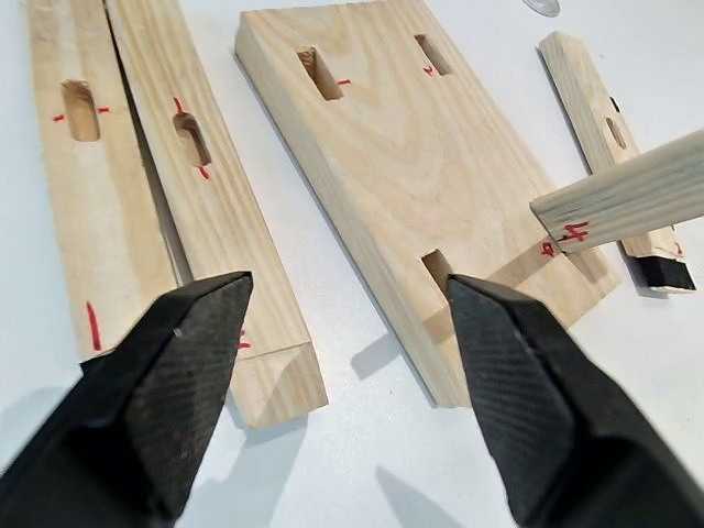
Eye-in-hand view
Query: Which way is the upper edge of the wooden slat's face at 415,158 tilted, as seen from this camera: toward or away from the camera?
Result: away
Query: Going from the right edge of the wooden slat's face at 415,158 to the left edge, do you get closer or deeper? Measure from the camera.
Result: closer
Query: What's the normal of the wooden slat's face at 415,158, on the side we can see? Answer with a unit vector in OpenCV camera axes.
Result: [0.29, -0.35, -0.89]
